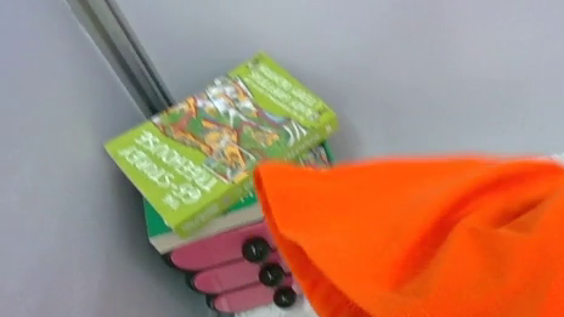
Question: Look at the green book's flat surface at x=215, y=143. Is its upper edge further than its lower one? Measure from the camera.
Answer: Yes

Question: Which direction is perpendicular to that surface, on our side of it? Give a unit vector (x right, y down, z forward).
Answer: (-0.22, -0.63, -0.75)

